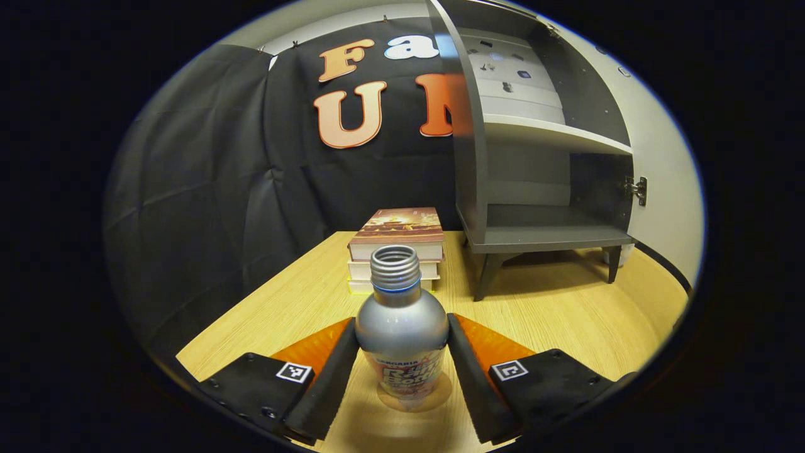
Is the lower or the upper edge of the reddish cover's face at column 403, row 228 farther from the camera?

the upper edge

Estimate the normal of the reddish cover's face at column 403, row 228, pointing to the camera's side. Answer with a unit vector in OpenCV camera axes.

[-0.06, -0.93, -0.36]

